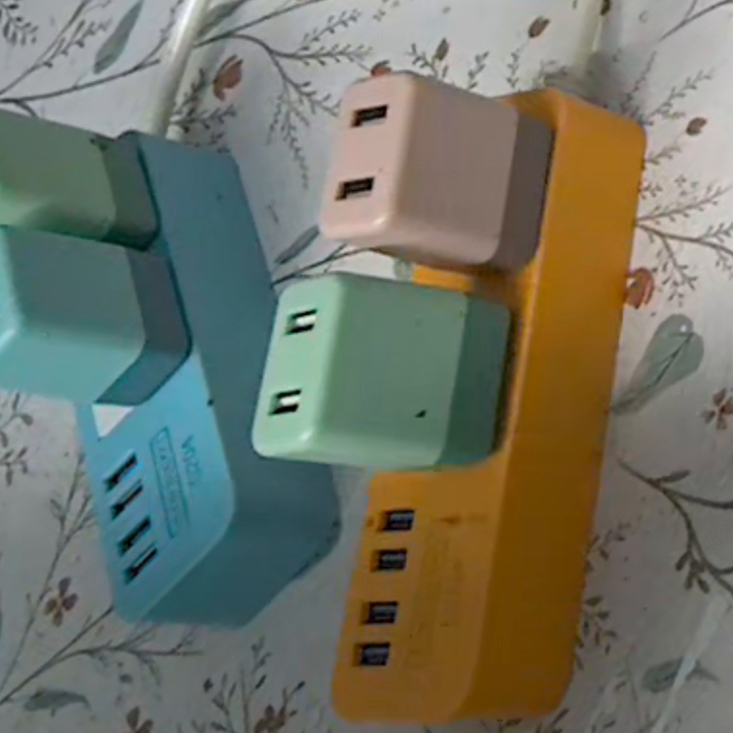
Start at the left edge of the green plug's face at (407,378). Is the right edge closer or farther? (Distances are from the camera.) Farther
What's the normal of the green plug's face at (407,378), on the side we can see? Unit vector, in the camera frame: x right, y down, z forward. x=0.49, y=-0.05, z=-0.87
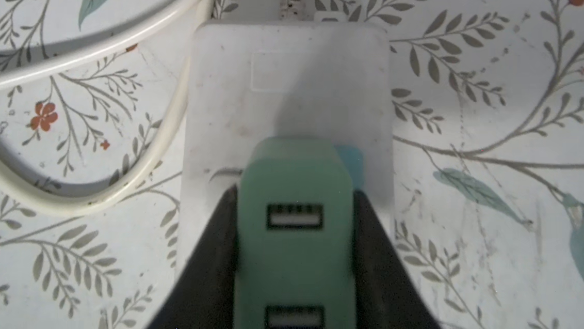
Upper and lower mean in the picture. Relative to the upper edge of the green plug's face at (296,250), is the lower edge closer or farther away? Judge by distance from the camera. Farther away
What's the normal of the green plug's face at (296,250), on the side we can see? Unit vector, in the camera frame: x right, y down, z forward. x=0.02, y=0.25, z=-0.97
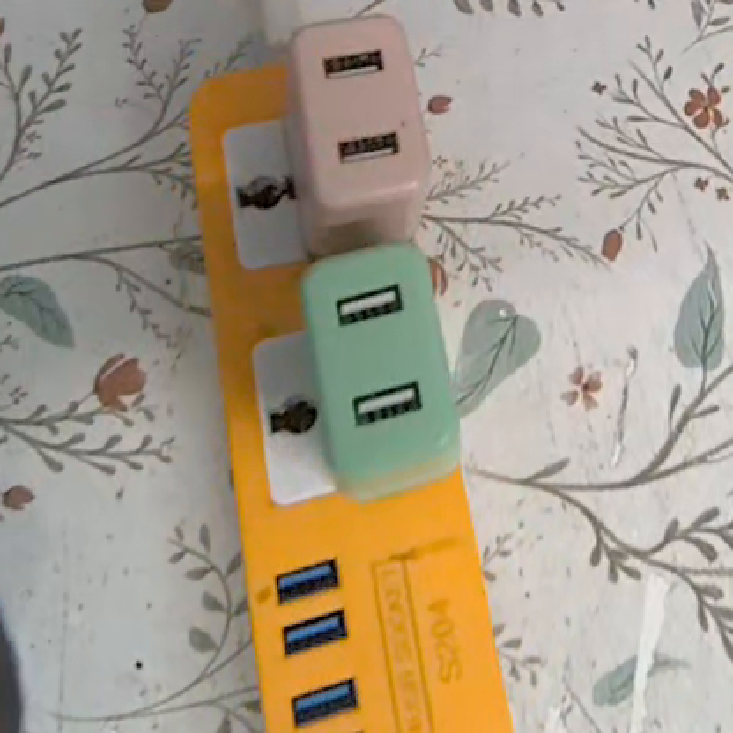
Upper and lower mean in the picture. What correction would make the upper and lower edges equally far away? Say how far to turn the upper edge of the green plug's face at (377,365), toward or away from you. Turn it toward me by 9 degrees
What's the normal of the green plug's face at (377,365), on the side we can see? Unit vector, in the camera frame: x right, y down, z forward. x=-0.03, y=-0.16, z=-0.99
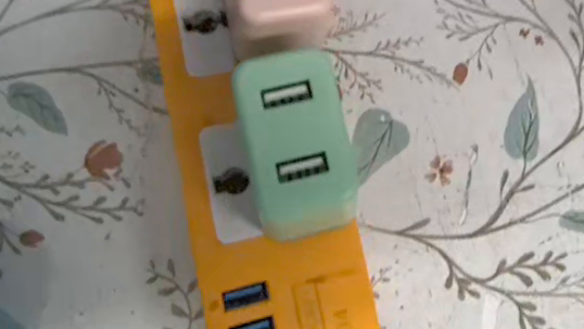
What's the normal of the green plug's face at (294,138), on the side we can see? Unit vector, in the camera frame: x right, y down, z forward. x=-0.02, y=-0.18, z=-0.98
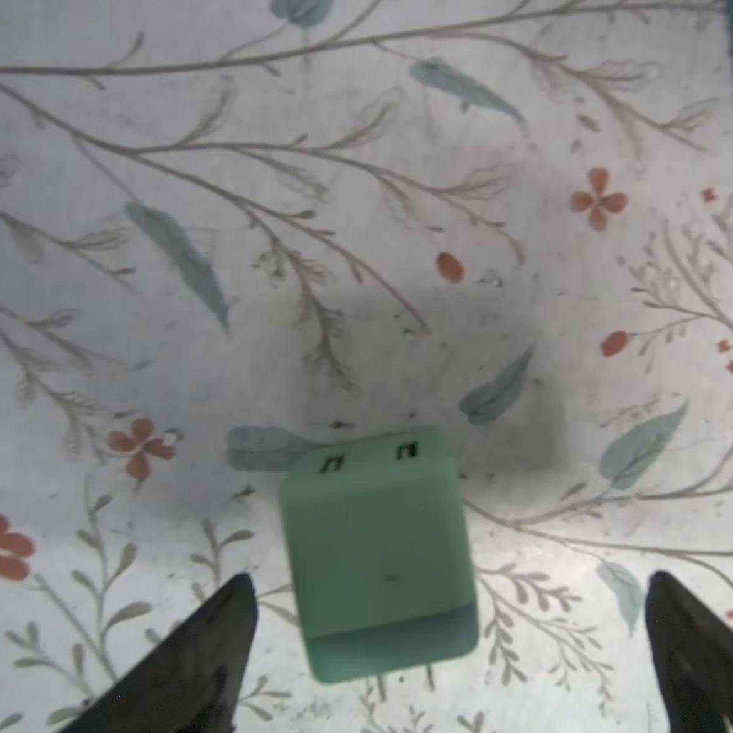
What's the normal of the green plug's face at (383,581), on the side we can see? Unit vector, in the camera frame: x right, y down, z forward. x=-0.12, y=0.11, z=-0.99
